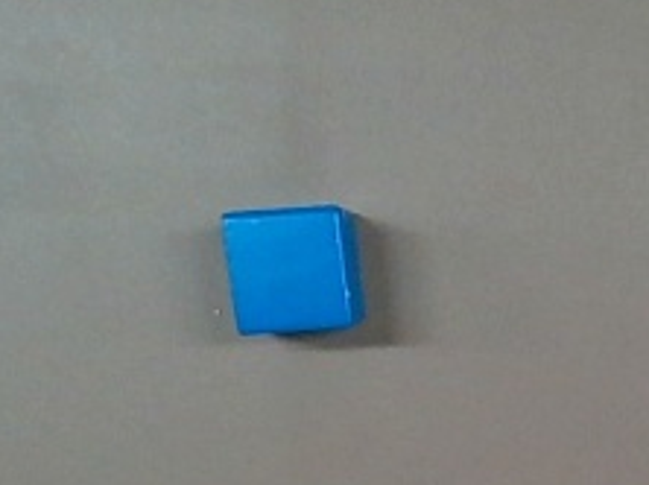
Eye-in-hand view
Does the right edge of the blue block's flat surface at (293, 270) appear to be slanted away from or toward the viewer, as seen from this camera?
Toward the viewer.
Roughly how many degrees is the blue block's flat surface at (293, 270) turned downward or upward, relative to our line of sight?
Downward by 4°.
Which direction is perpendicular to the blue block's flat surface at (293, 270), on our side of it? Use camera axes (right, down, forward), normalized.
[-0.18, 0.04, -0.98]
